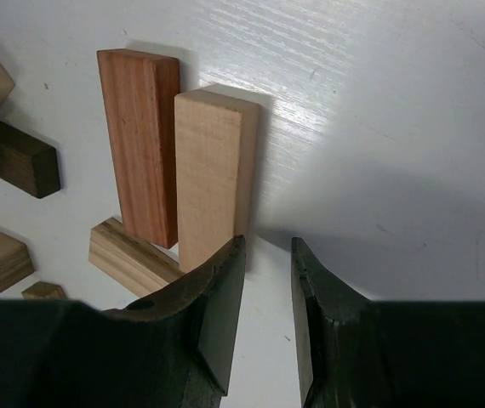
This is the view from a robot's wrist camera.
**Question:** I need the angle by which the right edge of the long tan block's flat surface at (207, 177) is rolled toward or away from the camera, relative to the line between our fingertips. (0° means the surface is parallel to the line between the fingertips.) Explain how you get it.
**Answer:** Normal (right, down, forward): (-0.48, 0.45, -0.76)
Line between the fingertips: (0.99, 0.00, -0.12)
Result: 22 degrees toward the camera

